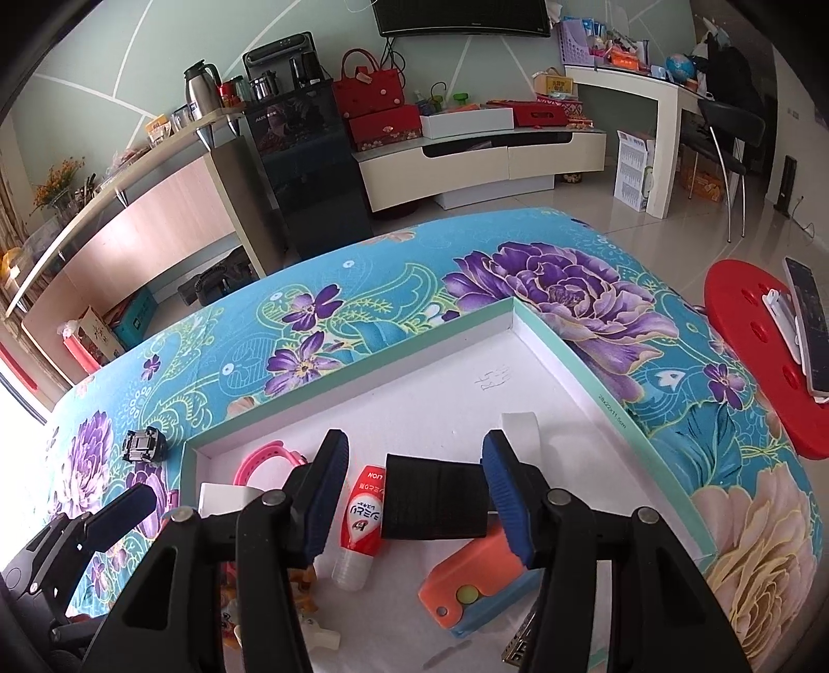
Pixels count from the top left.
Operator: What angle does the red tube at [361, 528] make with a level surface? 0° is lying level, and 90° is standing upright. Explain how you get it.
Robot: Ends: upper [374, 465]; lower [349, 591]
Axis, lower to upper (right, down, forward): (0.16, -0.81, 0.57)
Up: (-0.20, -0.68, -0.70)
Result: 7 degrees
